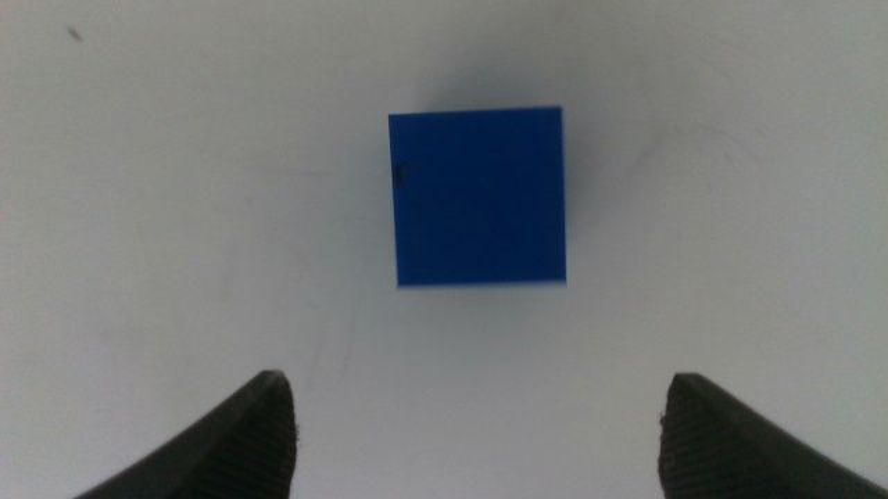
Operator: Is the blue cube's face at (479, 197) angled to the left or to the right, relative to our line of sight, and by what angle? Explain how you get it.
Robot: Normal (right, down, forward): [-0.05, 0.10, -0.99]
Result: 0°
